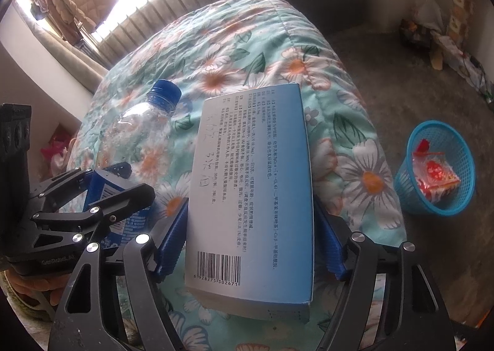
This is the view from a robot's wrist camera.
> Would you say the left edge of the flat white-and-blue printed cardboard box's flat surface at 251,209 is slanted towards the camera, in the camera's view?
No.
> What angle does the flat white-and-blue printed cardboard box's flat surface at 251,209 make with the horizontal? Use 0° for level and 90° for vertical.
4°.
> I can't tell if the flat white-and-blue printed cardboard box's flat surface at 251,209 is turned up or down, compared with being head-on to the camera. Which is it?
Up.
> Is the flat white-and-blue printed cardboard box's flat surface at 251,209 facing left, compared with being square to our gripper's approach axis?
Yes.
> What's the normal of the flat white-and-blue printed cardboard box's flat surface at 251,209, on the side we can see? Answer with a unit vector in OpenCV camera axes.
(-0.32, -0.32, -0.89)
